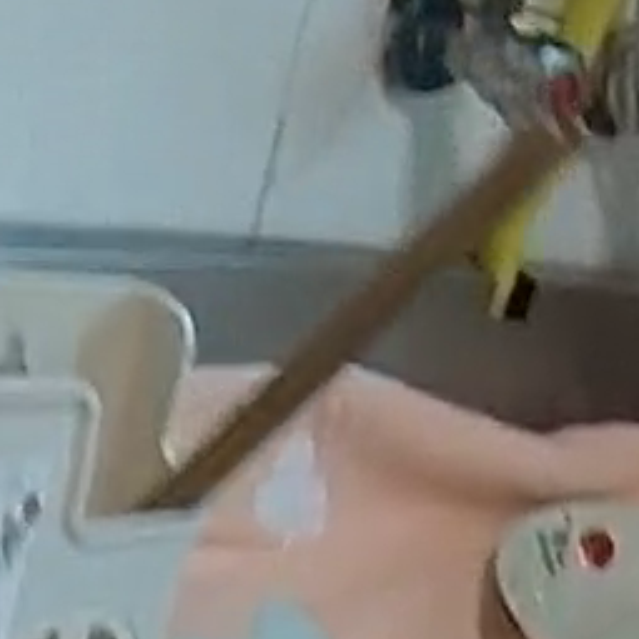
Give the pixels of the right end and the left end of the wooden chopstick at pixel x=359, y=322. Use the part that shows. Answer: x=564, y=127 and x=152, y=518
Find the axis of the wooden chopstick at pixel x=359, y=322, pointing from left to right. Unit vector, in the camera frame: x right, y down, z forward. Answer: [0.66, -0.63, -0.41]
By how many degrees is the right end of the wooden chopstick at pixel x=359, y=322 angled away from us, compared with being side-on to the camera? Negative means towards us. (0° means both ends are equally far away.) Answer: -24
